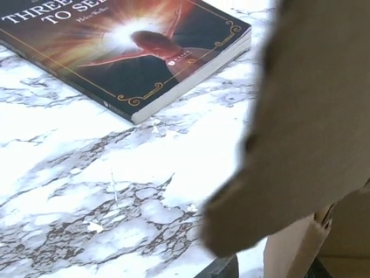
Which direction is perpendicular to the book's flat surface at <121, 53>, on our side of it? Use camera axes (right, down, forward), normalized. (-0.12, -0.70, -0.71)
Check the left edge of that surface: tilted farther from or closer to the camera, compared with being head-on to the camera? farther
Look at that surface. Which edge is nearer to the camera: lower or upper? lower
